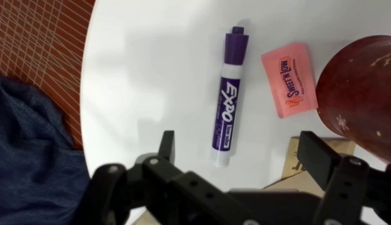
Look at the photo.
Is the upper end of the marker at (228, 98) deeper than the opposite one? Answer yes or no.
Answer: no
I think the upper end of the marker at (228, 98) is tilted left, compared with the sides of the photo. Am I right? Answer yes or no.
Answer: no
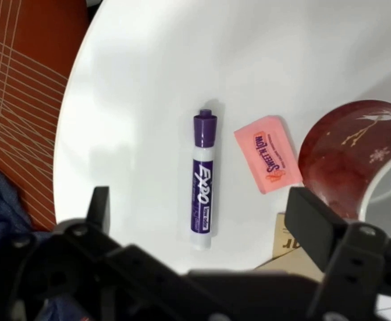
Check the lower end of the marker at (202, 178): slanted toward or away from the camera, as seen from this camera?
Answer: away
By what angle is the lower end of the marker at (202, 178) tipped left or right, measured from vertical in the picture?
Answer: 3° left
